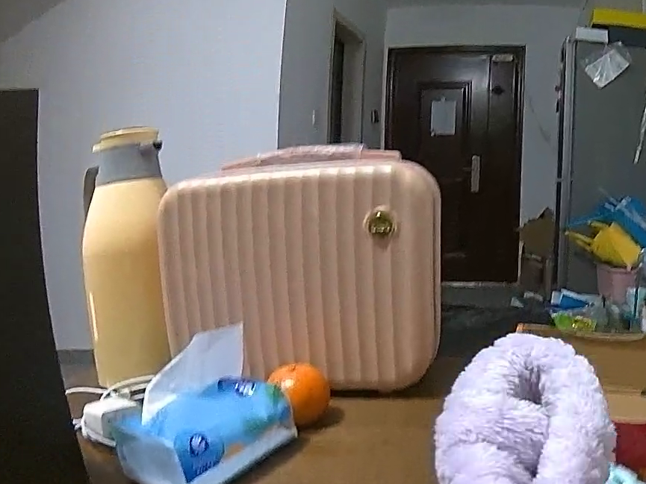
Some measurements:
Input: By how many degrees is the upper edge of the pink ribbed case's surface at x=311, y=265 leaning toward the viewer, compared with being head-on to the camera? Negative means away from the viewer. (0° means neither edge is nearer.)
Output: 9
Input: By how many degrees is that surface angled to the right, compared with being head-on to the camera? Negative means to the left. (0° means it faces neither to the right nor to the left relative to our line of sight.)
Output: -17
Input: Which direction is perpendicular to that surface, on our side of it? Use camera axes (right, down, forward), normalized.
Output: [-0.27, 0.11, -0.96]
